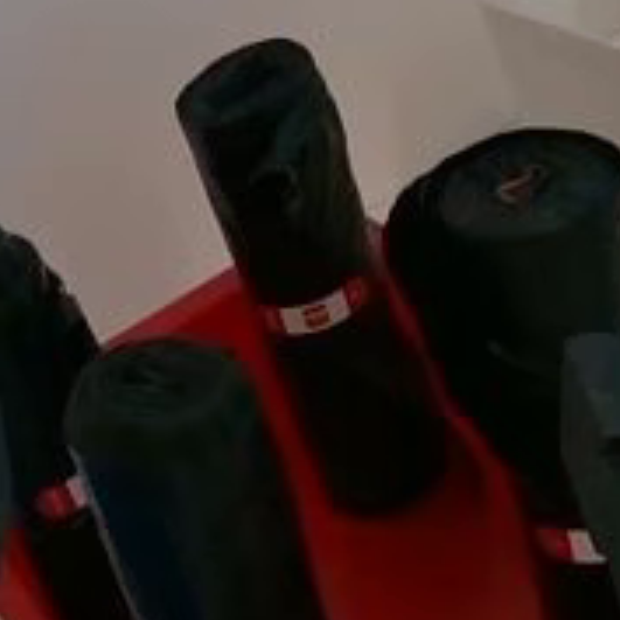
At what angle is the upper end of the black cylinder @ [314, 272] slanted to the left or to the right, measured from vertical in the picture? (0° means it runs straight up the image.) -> 22 degrees to the left
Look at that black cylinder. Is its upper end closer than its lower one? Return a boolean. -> True
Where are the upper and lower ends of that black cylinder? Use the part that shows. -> [228, 56] and [407, 505]
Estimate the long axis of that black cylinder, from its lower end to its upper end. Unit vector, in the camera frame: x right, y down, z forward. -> (-0.31, -0.75, -0.58)
